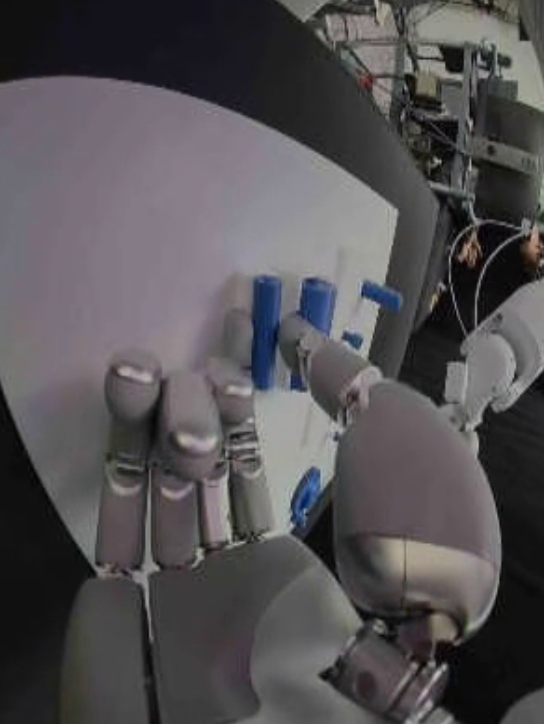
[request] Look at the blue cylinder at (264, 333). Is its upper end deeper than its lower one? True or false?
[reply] False.
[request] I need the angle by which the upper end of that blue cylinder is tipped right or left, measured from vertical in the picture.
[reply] Right by 3°.
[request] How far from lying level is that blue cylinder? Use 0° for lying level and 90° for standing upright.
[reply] 0°.
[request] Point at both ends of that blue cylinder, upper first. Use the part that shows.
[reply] (267, 275) and (261, 389)
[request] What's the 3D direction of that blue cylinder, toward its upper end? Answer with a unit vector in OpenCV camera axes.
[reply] (0.07, -0.89, -0.46)
